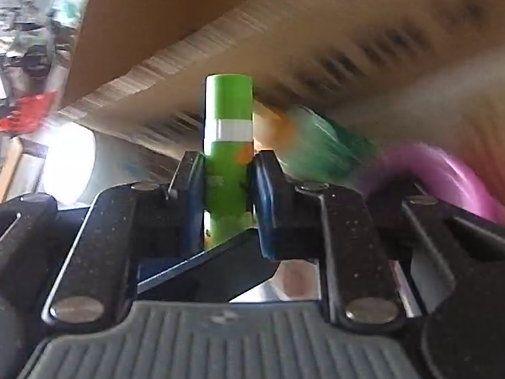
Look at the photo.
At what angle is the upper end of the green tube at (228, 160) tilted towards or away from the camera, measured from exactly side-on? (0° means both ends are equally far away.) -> 3 degrees away from the camera
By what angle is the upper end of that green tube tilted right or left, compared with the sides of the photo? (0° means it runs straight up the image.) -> 2 degrees right
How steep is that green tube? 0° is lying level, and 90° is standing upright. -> 11 degrees
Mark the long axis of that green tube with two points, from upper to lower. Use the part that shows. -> (232, 74) and (225, 246)
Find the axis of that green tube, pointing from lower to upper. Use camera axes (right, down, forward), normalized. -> x=0.03, y=-1.00, z=-0.01
